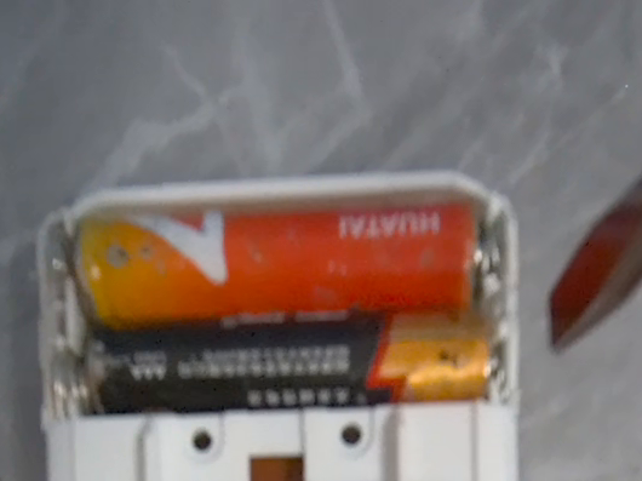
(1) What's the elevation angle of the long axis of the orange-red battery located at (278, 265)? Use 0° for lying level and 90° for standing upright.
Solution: 3 deg
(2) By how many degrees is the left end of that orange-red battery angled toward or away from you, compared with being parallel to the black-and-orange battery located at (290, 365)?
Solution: 0 deg
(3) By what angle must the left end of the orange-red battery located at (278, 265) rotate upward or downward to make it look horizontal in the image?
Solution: turn it up by 1 deg
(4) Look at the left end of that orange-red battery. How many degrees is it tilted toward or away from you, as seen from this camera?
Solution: away by 5 deg
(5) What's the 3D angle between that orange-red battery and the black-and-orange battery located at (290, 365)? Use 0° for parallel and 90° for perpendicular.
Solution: 2 deg
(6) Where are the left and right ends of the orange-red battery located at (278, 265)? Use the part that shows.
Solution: (78, 268) and (475, 262)
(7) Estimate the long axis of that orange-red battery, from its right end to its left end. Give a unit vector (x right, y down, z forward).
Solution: (-1.00, 0.01, 0.03)
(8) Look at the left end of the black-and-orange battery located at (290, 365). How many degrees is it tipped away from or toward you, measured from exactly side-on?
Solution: away by 4 deg
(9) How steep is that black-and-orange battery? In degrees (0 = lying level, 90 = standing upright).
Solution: 2 deg
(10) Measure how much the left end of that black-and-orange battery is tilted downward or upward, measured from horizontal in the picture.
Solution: down by 3 deg
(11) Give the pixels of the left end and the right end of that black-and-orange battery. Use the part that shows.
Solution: (88, 376) and (493, 354)
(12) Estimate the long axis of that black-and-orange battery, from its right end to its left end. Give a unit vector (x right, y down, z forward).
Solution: (-1.00, 0.05, 0.03)
